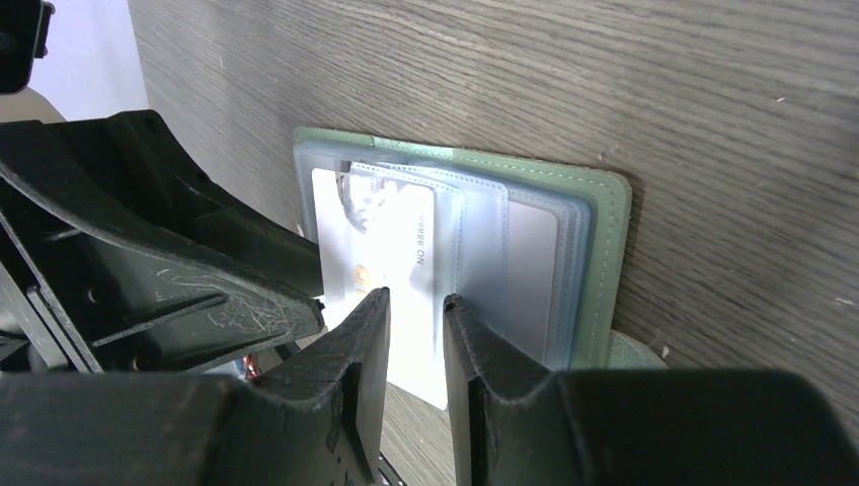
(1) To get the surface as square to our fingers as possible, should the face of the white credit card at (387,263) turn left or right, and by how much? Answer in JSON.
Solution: {"turn": "right", "degrees": 40}
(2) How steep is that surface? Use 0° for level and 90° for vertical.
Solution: 11°.
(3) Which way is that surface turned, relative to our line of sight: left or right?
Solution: Left.
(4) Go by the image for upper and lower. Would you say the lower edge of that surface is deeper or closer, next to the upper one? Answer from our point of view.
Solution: Deeper.
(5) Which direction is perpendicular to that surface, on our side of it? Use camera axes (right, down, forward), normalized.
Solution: [-0.59, 0.32, -0.74]
